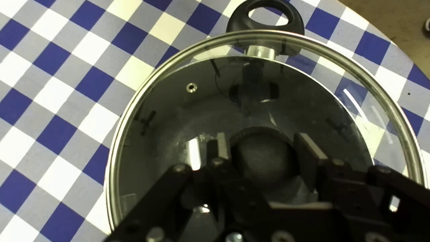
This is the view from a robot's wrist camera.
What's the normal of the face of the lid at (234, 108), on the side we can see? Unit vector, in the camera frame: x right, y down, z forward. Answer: (-0.11, -0.22, -0.97)
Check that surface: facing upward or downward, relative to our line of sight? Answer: Up.
